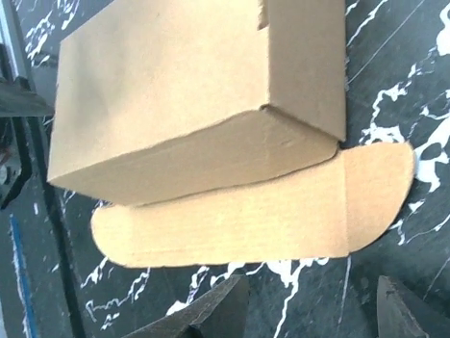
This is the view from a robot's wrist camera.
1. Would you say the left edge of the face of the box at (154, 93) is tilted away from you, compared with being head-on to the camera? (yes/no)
yes
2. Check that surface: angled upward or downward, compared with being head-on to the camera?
up
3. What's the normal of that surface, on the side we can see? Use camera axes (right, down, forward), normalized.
(-0.74, -0.21, -0.64)
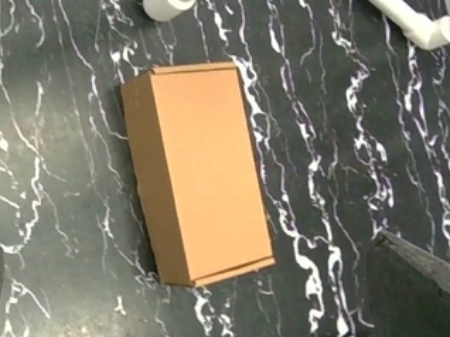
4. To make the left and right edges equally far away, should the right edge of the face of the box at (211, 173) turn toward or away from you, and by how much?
turn it 36 degrees toward me
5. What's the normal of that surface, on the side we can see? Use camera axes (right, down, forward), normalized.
(0.60, -0.13, -0.79)
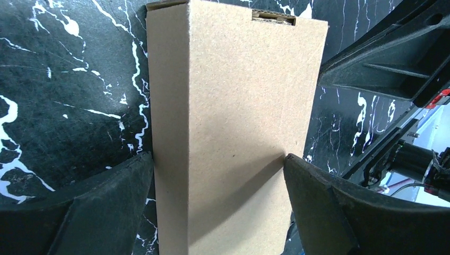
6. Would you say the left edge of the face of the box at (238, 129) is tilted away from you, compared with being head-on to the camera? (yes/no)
no
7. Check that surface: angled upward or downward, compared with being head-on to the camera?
down
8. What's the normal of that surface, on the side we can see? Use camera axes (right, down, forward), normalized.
(0.59, 0.32, -0.74)
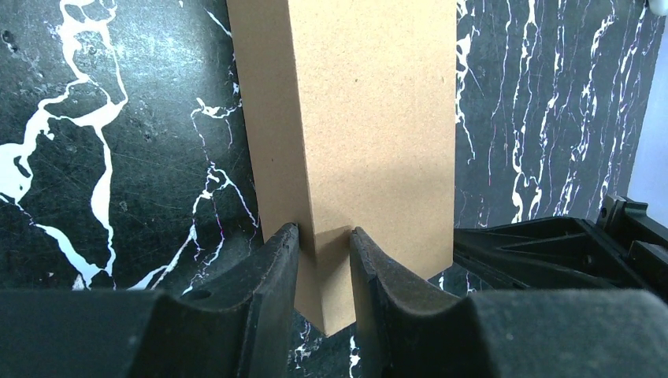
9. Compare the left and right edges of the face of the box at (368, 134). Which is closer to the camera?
left
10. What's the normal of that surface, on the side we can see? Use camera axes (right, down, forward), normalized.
(0.57, 0.20, -0.80)
